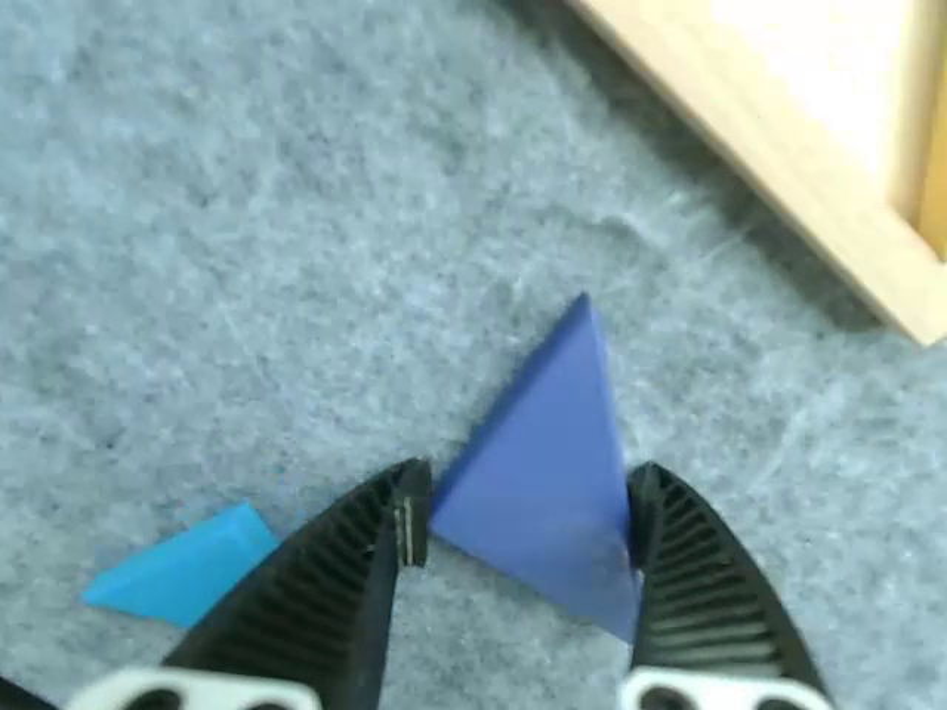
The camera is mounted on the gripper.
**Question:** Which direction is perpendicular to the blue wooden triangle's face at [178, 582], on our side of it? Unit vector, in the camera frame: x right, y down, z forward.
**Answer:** x=-0.03, y=0.37, z=-0.93

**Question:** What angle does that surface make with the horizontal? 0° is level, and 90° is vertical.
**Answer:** 1 degree.

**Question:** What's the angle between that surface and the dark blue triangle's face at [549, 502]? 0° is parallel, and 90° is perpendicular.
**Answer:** 7 degrees.

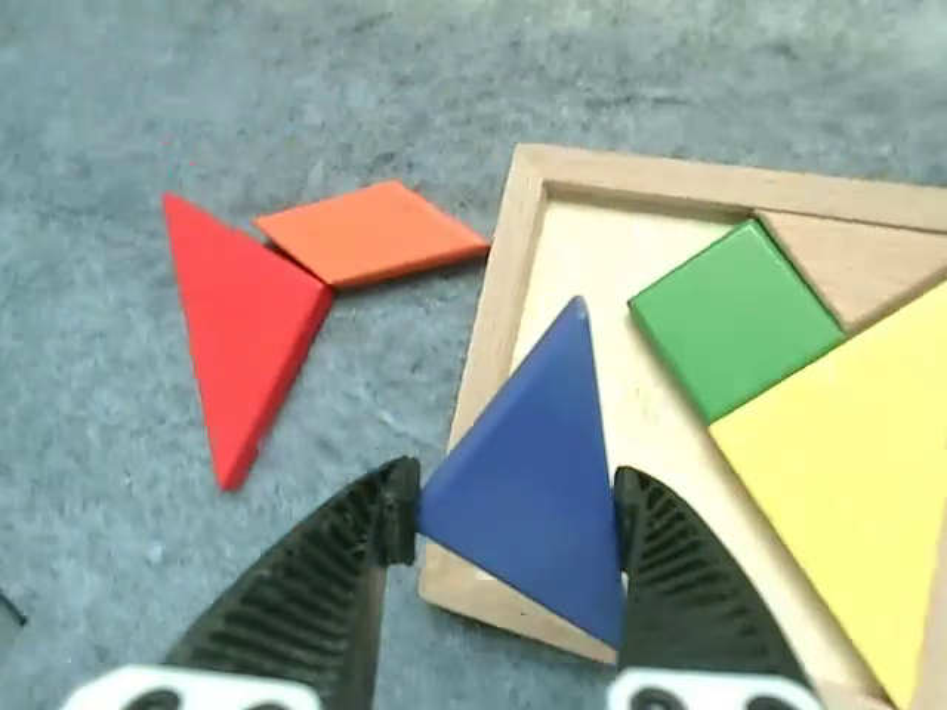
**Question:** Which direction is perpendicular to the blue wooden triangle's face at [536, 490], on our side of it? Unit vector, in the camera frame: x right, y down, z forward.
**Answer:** x=0.10, y=0.15, z=-0.98

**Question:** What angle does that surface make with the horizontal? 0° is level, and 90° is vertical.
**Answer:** 29 degrees.

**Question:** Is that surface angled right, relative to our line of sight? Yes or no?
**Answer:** Yes.

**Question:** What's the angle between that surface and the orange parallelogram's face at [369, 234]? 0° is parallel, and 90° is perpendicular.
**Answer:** 29 degrees.

